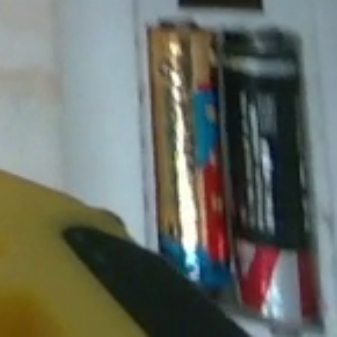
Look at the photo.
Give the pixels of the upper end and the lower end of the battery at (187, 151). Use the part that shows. (181, 23) and (193, 289)
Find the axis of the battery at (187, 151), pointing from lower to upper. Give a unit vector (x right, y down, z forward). x=0.06, y=-0.97, z=-0.24
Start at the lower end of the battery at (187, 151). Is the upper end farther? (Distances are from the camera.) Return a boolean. false
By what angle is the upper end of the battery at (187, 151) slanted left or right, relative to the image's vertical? 3 degrees left
